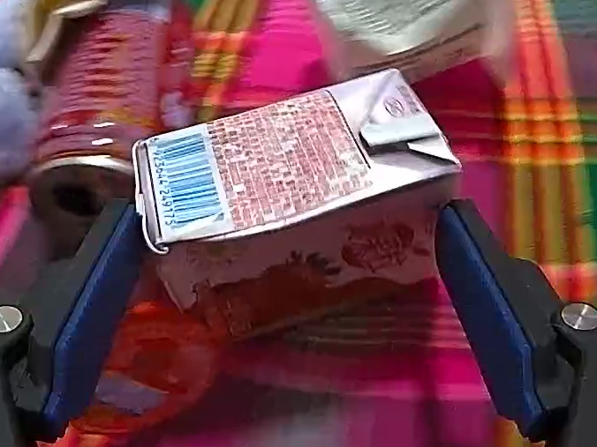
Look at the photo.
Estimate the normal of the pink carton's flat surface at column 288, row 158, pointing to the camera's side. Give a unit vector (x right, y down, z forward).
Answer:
x=-0.08, y=-0.52, z=-0.85
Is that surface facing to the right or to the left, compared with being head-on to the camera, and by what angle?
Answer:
To the left by 7 degrees
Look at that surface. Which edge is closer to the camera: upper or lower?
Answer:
The lower edge
